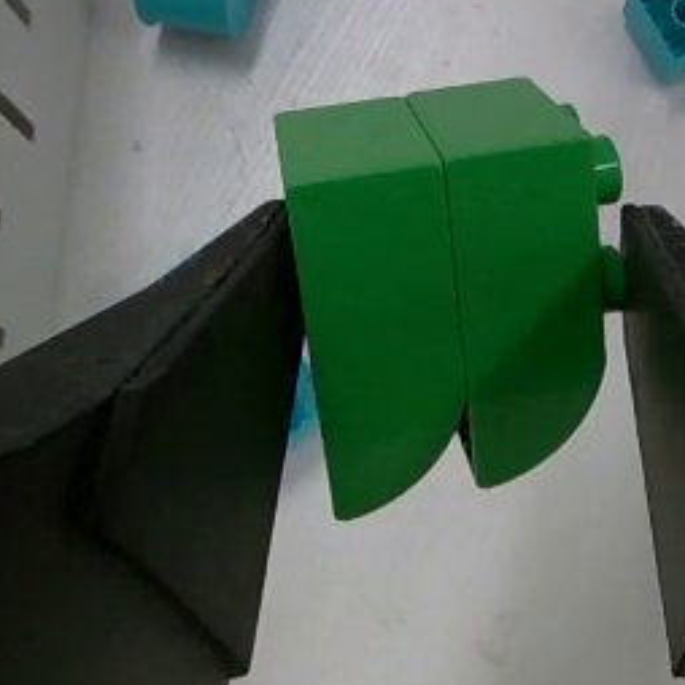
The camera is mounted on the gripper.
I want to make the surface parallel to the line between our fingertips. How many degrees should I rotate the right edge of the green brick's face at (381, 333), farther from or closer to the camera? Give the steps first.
Normal (right, down, forward): (0.08, 0.49, -0.87)
Line between the fingertips: (0.99, 0.01, -0.15)
Result: turn it closer to the camera by 12 deg
